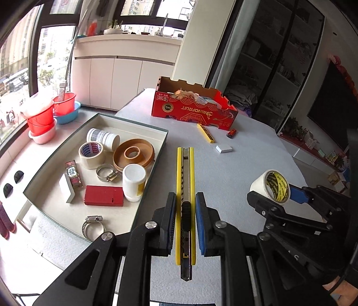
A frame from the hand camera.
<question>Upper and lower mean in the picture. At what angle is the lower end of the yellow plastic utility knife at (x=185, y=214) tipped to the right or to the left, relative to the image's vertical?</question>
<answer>0°</answer>
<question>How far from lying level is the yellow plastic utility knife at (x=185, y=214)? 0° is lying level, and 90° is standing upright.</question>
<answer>15°</answer>
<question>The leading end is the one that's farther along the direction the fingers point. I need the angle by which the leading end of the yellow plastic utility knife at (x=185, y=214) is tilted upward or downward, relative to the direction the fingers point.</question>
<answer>43° up</answer>
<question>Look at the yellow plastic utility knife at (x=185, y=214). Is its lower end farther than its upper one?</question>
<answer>no</answer>
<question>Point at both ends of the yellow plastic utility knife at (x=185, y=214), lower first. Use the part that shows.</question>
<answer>(x=185, y=281) and (x=185, y=147)</answer>
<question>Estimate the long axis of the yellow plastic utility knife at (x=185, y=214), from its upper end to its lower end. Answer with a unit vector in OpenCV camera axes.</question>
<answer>x=-0.02, y=0.82, z=-0.57</answer>
